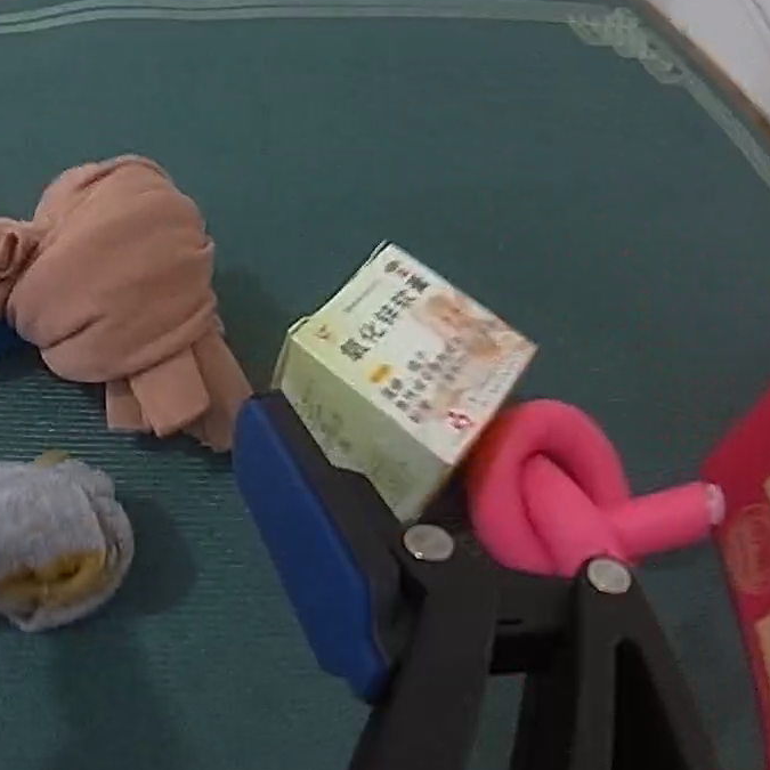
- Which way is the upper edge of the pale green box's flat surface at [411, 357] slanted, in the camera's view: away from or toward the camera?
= away from the camera
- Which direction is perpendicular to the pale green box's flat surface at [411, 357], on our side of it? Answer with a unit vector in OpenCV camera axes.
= (0.26, -0.53, -0.80)
